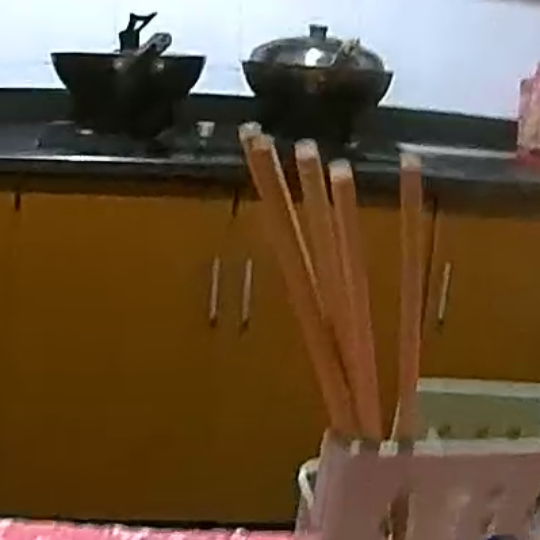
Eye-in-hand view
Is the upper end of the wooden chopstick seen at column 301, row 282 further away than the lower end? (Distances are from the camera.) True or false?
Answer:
false
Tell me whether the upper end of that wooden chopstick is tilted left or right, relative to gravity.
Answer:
left
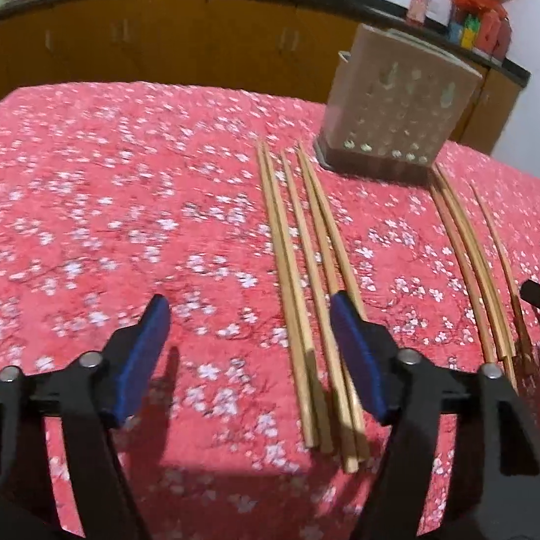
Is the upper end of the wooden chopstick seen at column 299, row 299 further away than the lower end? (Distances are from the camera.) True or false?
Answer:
true
